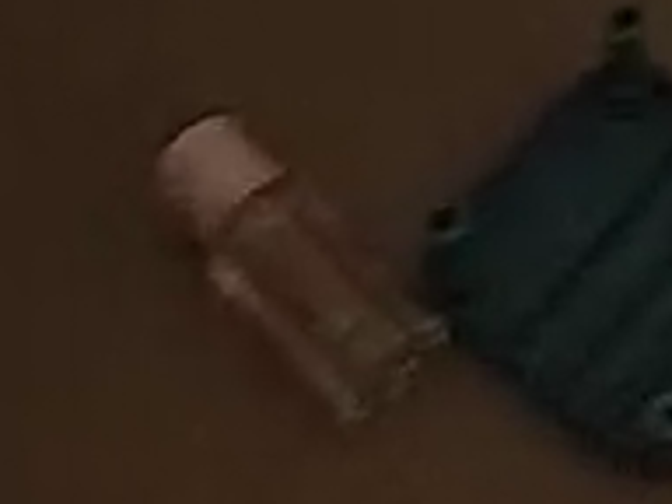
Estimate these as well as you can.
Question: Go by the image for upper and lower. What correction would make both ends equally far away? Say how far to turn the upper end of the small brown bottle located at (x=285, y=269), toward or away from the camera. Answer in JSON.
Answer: {"turn": "toward", "degrees": 6}

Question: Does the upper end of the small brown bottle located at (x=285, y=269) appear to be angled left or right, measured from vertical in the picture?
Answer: left

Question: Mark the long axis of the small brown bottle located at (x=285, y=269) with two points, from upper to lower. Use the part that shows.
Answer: (x=175, y=134) and (x=399, y=401)

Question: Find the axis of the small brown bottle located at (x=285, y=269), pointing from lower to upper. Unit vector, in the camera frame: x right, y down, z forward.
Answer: x=-0.64, y=-0.76, z=0.09

